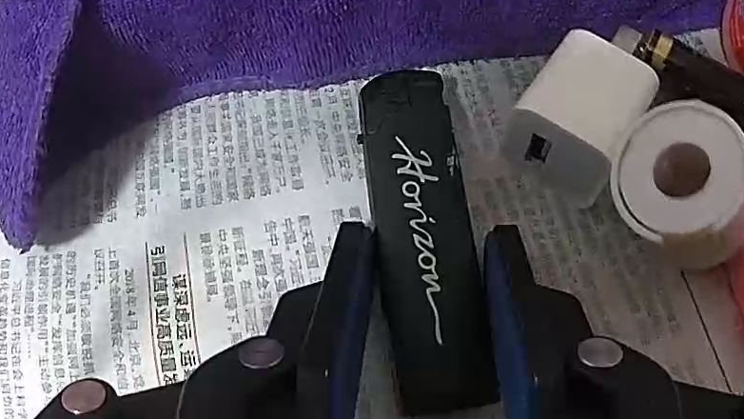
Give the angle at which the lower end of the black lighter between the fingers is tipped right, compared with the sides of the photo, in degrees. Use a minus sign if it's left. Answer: 10
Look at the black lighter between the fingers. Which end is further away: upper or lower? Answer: the upper end
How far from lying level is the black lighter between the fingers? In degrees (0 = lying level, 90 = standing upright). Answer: 0°
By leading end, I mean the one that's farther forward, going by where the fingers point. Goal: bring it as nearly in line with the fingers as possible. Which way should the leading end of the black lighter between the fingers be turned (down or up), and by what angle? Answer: turn it 41° down
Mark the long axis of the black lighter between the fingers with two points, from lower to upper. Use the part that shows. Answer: <454, 410> and <397, 71>
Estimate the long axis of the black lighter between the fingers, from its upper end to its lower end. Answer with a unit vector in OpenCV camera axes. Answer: x=0.11, y=0.91, z=-0.39
